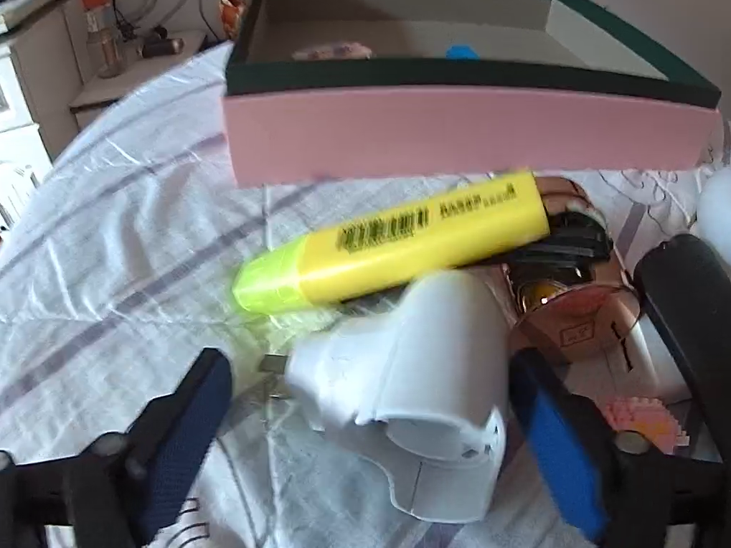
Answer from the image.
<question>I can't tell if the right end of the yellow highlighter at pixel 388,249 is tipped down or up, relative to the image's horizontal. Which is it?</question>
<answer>up</answer>
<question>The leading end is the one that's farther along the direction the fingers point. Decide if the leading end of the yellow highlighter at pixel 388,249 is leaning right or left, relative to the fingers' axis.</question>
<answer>left</answer>
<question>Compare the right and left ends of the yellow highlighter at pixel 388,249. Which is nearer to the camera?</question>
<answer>the right end</answer>
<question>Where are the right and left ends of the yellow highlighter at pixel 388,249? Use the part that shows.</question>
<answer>543,201 and 231,296</answer>
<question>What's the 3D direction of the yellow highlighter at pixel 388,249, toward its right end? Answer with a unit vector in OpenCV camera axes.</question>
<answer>x=0.89, y=-0.26, z=-0.39</answer>
